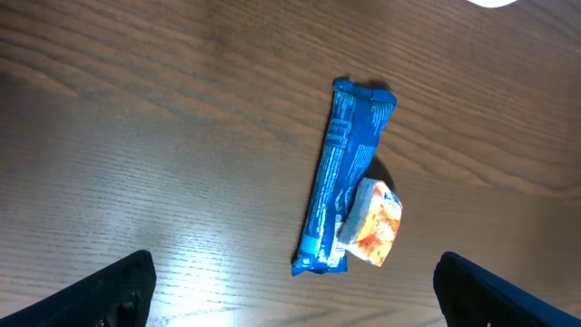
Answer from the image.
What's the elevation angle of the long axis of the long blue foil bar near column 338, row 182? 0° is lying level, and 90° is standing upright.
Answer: 2°
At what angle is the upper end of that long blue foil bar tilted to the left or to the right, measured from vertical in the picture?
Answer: to the right by 16°
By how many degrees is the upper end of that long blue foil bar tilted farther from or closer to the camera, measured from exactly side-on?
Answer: closer to the camera by 8°
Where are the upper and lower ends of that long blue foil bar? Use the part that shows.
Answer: column 367, row 84 and column 309, row 281
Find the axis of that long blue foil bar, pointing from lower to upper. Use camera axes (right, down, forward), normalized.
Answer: (0.26, -0.96, -0.11)
